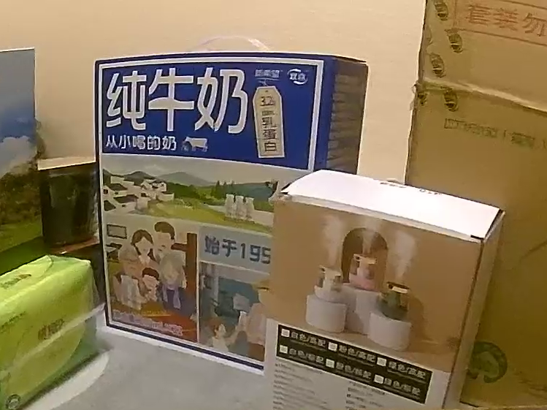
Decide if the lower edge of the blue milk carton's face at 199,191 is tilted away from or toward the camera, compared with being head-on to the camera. Away from the camera
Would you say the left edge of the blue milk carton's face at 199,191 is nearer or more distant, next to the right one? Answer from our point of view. More distant
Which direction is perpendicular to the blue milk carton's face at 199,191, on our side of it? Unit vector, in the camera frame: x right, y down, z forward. x=-0.43, y=0.17, z=-0.89
